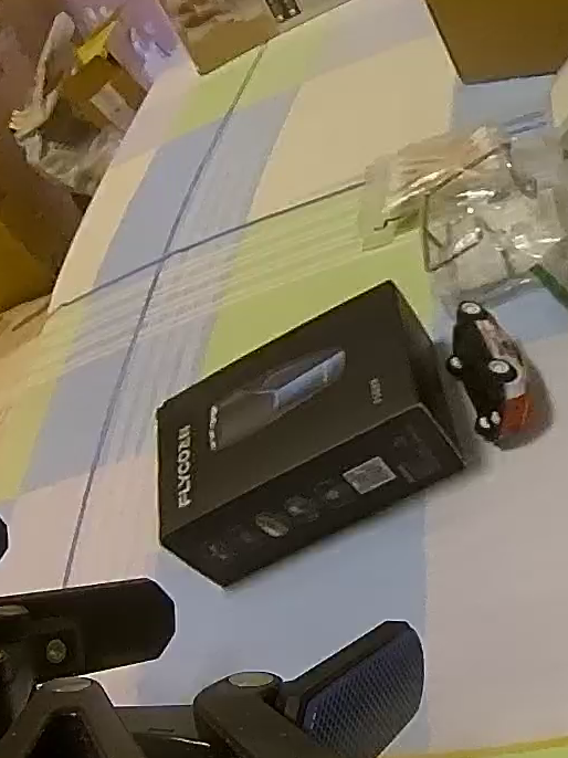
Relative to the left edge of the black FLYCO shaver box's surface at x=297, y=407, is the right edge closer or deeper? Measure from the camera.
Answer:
closer
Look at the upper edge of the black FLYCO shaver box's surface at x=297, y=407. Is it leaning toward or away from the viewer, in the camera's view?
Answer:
away from the viewer
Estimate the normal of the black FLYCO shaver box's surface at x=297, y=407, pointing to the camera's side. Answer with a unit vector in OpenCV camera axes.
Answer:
[-0.53, -0.60, -0.60]
